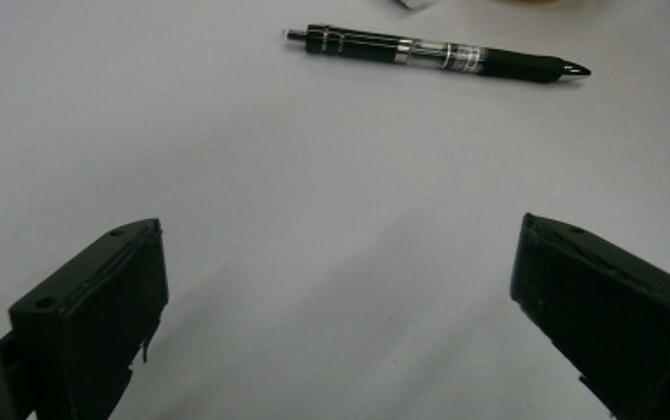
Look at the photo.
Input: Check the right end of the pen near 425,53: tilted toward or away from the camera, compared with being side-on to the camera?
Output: away from the camera
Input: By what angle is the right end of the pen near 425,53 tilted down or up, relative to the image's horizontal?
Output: 8° down
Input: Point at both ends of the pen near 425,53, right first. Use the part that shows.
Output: 589,75 and 285,35
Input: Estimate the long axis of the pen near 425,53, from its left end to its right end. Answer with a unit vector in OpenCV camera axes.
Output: (0.99, 0.12, 0.11)
